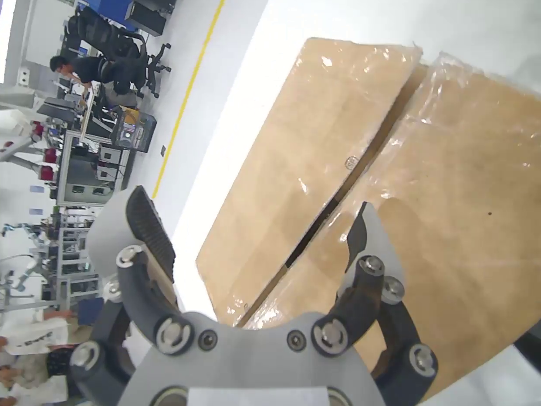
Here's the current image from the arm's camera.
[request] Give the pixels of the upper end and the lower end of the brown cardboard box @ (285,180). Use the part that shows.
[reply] (375,25) and (207,312)
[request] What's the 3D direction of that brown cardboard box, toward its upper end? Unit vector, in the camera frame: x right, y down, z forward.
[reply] [0.47, -0.81, -0.36]
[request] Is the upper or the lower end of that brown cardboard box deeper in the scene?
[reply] The lower end.
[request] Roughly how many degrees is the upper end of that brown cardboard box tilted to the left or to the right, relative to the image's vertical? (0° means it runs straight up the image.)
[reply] To the right by 30°.
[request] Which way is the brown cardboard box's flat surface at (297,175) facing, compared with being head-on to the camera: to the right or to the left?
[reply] To the left.
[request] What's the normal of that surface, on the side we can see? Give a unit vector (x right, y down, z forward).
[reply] [-0.65, -0.05, -0.75]
